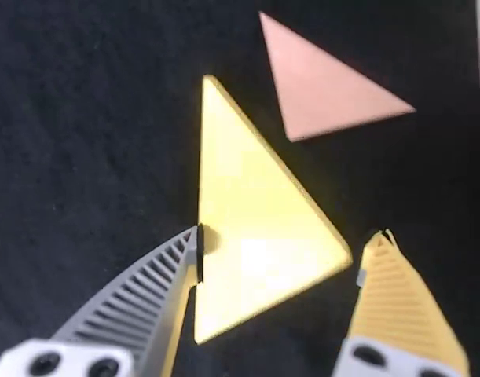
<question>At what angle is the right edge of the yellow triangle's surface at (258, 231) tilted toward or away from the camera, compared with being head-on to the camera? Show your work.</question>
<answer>Normal (right, down, forward): [-0.13, 0.33, -0.94]
Result: 5° toward the camera</answer>
